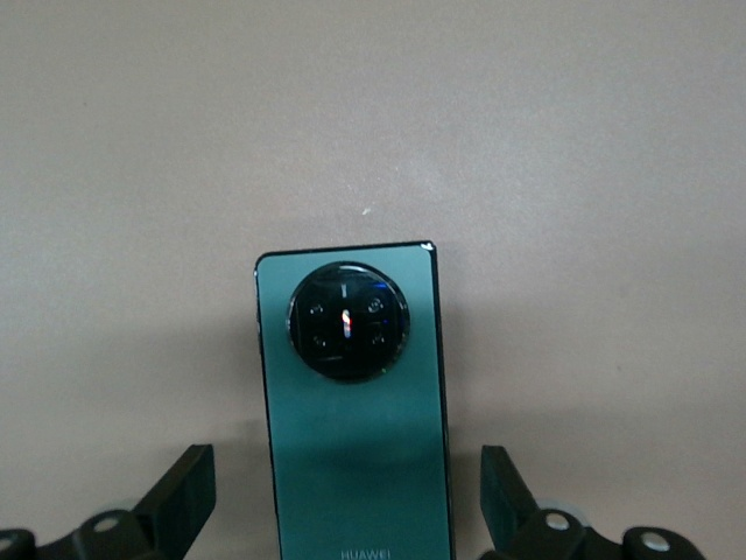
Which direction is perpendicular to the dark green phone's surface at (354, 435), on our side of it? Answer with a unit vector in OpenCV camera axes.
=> x=-0.04, y=0.05, z=-1.00
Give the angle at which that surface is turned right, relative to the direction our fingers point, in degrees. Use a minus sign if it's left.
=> -2
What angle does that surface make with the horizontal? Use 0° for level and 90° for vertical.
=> 1 deg.
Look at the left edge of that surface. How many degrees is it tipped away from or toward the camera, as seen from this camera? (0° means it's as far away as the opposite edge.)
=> 5 deg away.
